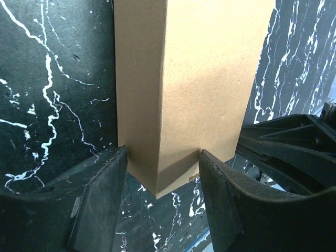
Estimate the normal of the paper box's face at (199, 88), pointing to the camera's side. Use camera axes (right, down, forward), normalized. x=0.64, y=0.37, z=-0.67
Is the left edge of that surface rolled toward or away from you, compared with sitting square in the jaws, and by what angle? 39° toward me
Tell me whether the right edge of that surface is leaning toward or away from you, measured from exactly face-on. away from me
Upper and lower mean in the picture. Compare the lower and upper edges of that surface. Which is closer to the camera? the upper edge
